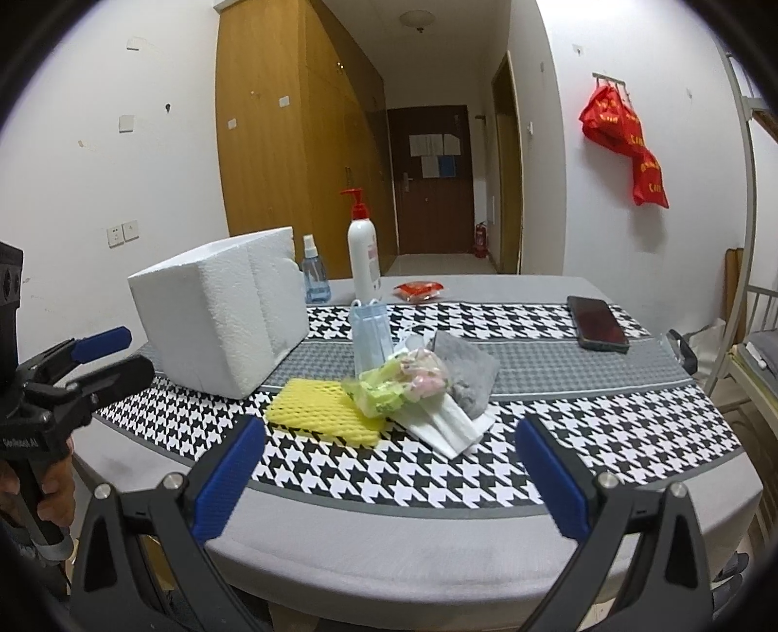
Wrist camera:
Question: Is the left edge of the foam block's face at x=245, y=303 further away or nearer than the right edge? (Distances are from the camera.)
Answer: Nearer.

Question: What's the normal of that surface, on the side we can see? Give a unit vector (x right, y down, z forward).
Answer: (0.97, 0.02, -0.25)

